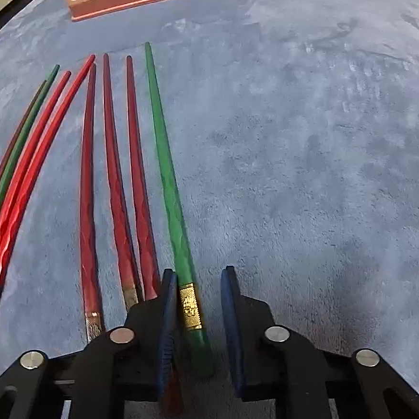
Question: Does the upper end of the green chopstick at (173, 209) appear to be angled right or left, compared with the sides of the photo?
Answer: Left.

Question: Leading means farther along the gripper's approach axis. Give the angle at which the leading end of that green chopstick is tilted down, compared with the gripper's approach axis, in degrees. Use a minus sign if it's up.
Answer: -45

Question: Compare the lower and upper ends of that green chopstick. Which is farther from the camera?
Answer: Upper.

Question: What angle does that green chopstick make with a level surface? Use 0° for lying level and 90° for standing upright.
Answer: 1 degree.

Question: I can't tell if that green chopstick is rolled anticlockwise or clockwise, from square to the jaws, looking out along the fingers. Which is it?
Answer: Anticlockwise.

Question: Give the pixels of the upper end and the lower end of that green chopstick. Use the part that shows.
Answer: (147, 42) and (206, 376)

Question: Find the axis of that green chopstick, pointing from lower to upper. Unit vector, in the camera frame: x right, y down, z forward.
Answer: (-0.21, -0.85, 0.48)

